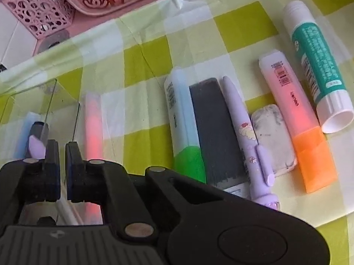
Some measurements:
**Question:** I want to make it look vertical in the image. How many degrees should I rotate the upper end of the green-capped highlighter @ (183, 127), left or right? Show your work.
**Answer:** Ends: upper (171, 68); lower (191, 185)
Result: turn it 10° right

